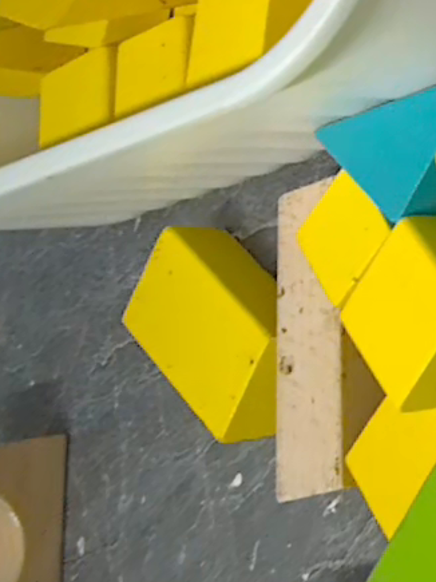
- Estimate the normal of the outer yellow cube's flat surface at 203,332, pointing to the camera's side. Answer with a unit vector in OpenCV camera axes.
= [-0.88, -0.06, -0.48]
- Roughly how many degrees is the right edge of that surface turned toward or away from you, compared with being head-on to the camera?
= 62 deg toward me
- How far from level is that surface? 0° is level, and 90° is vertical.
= 1 deg
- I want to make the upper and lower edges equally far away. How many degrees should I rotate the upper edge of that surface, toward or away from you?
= Turn it 4 deg toward me
